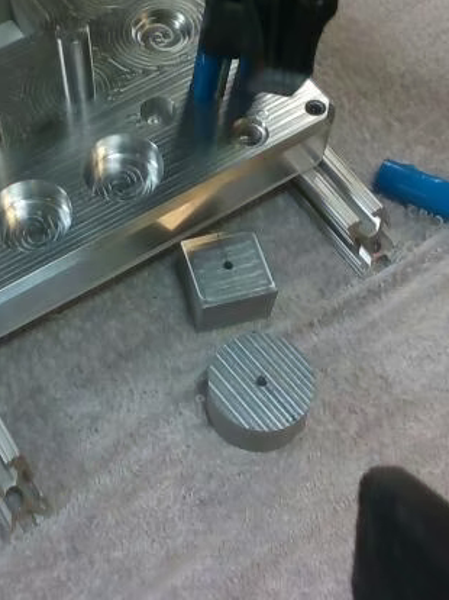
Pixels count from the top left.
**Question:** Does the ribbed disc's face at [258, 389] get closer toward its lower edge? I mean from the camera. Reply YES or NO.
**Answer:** YES

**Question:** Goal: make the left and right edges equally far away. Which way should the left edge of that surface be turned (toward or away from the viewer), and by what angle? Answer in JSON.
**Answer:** {"turn": "away", "degrees": 4}

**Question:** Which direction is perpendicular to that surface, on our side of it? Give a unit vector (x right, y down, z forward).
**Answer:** x=0.03, y=-0.44, z=-0.90

